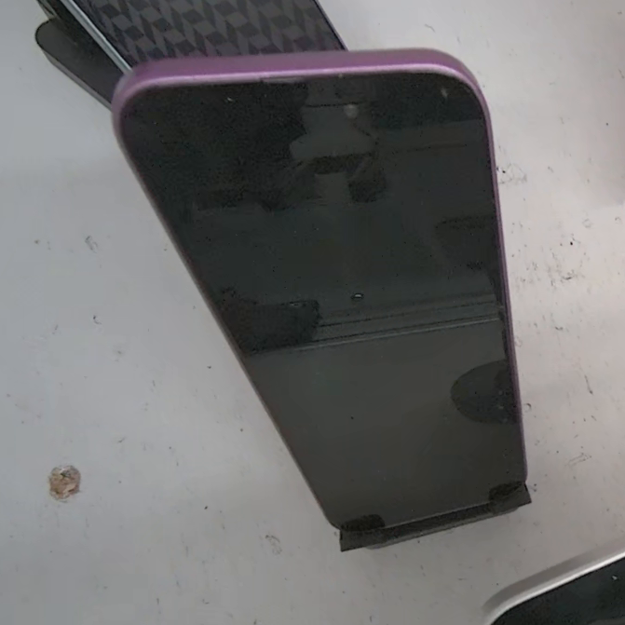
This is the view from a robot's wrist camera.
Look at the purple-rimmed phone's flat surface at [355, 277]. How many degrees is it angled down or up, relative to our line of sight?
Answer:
37° down
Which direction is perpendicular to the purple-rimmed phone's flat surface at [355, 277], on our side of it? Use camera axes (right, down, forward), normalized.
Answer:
[0.04, 0.64, -0.77]
